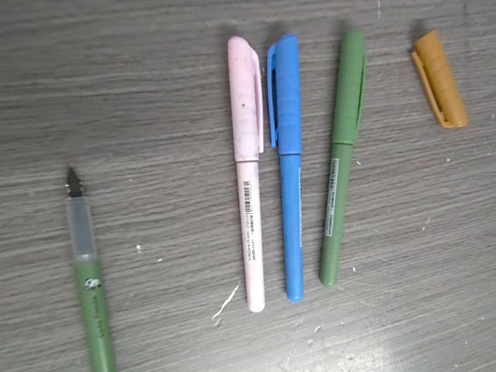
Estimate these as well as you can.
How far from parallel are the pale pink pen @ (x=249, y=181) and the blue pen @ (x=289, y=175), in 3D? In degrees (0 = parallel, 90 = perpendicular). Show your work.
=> Ends: upper (x=243, y=36); lower (x=254, y=312)
Axis, lower to upper (right, down, forward): x=-0.04, y=-1.00, z=-0.05
Other ends: upper (x=281, y=35); lower (x=296, y=301)
Other axis, lower to upper: x=-0.08, y=-1.00, z=-0.02
Result: 2°
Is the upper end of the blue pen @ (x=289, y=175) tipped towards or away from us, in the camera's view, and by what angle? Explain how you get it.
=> Ends: upper (x=281, y=35); lower (x=296, y=301)
Axis, lower to upper (right, down, forward): x=-0.08, y=-1.00, z=-0.02
Result: 0°
